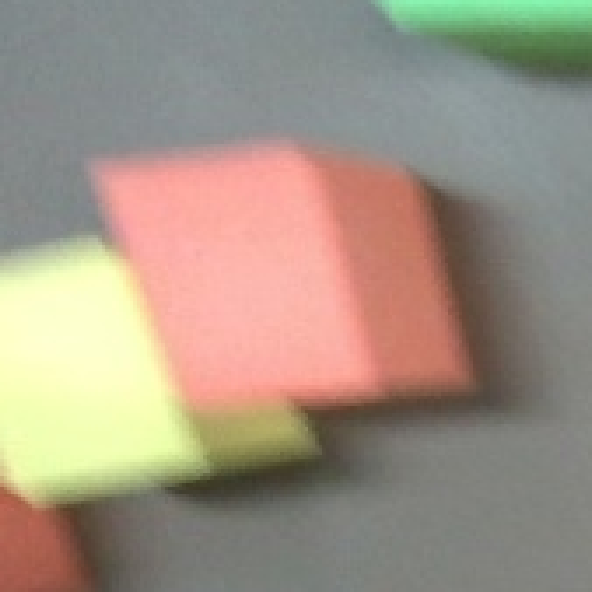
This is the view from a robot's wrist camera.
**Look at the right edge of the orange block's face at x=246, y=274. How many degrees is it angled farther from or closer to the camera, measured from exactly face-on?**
31 degrees closer to the camera.

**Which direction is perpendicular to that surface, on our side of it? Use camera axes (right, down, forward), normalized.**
(-0.49, 0.03, -0.87)

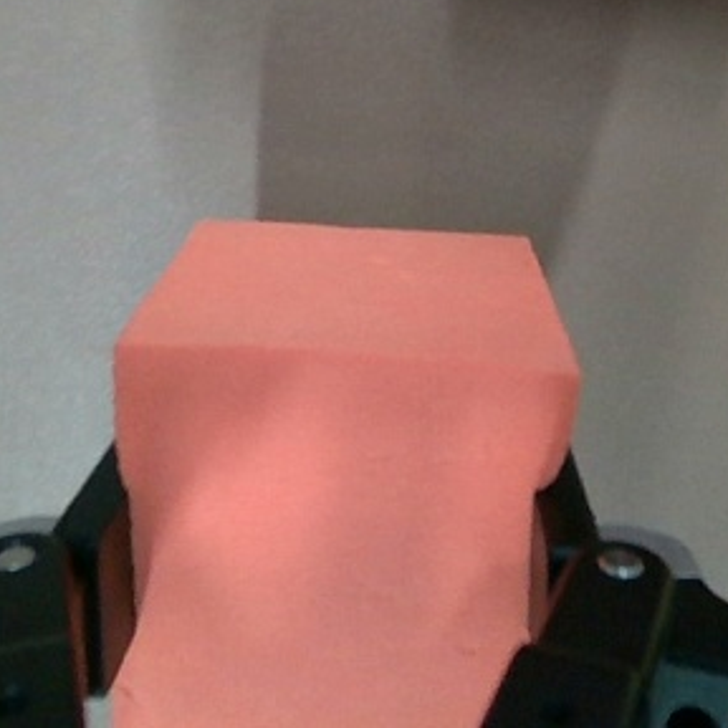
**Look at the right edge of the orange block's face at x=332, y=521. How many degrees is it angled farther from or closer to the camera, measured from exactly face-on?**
0 degrees.

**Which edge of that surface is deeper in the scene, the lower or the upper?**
The lower edge.

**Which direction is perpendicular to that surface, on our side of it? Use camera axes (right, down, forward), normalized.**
(0.02, 0.39, -0.92)

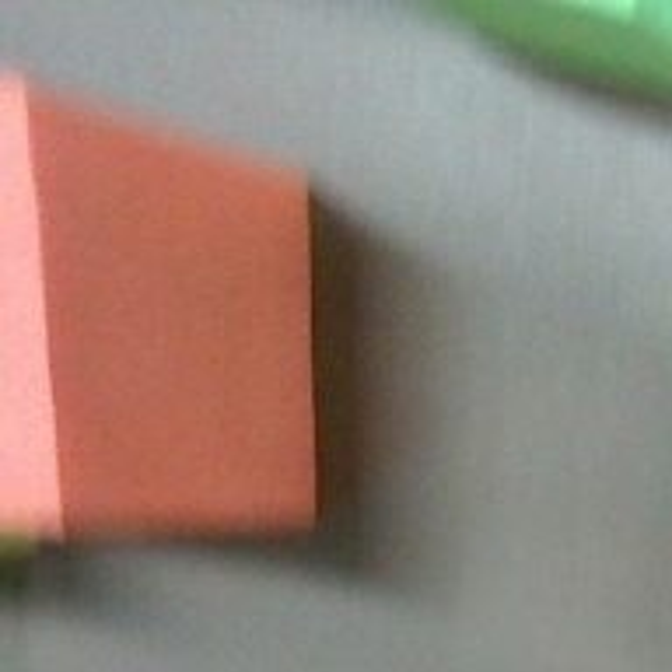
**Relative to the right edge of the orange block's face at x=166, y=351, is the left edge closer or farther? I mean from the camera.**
Closer.

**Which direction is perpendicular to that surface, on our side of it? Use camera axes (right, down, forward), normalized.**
(0.81, 0.06, -0.58)

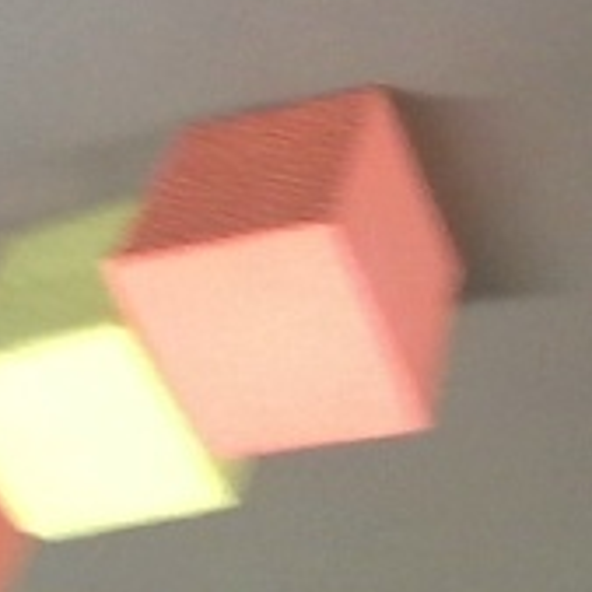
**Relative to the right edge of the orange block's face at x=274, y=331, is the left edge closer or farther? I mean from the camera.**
Farther.

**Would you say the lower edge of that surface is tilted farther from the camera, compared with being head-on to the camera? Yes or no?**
Yes.

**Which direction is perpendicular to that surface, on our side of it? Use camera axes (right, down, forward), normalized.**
(-0.20, 0.64, -0.74)

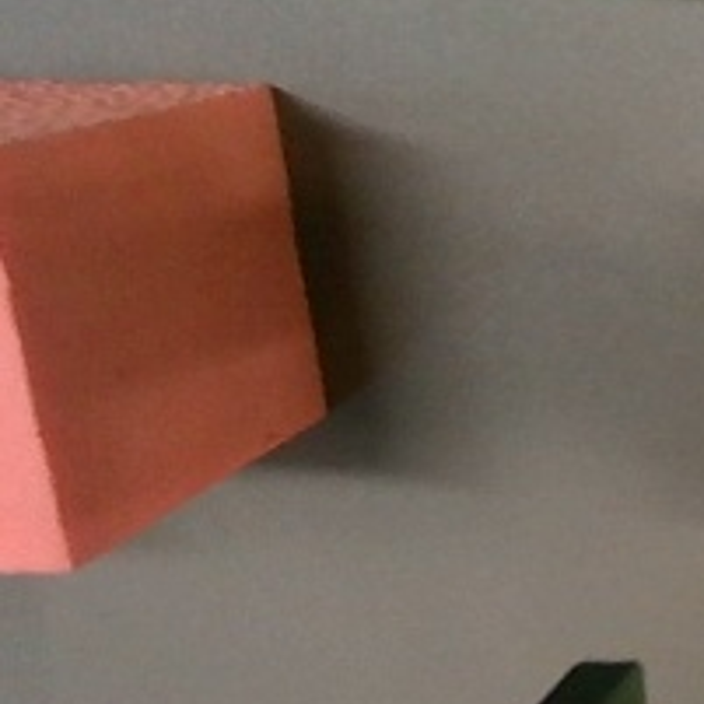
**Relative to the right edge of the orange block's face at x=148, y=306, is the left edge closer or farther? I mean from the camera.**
Closer.

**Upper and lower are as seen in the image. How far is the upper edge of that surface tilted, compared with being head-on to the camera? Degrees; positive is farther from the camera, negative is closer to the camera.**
-2

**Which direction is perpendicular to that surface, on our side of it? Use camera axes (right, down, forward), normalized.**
(0.83, 0.03, -0.55)

